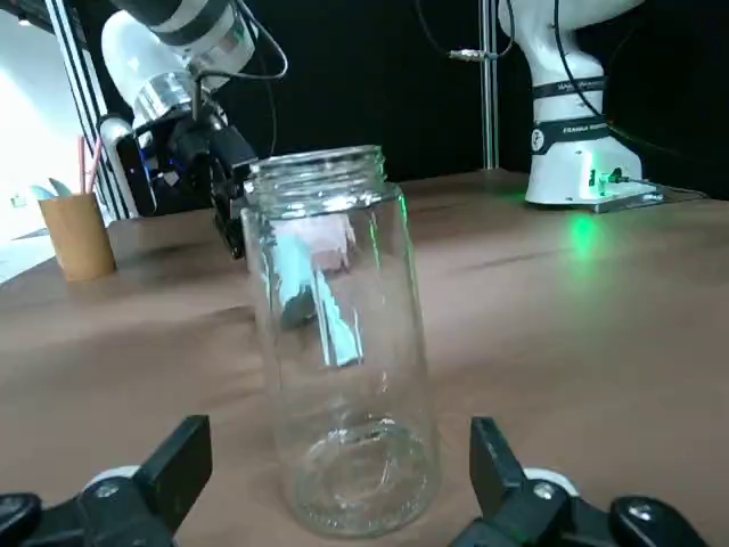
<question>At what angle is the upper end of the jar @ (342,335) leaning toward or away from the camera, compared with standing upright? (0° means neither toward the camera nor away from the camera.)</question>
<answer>away from the camera by 4°</answer>
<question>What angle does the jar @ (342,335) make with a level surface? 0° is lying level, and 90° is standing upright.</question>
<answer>86°</answer>
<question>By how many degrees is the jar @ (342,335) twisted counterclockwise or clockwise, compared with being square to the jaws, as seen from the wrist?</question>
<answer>counterclockwise by 6°</answer>
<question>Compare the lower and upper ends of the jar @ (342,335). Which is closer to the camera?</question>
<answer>the upper end</answer>
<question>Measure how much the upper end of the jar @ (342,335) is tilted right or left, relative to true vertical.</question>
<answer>0°</answer>
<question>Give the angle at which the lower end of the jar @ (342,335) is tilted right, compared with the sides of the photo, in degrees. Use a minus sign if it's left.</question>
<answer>8</answer>
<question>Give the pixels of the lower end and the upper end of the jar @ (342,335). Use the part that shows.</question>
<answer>(370,536) and (316,151)</answer>
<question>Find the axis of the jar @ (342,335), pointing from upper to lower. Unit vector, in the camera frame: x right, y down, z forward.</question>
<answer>x=0.12, y=0.96, z=0.25</answer>
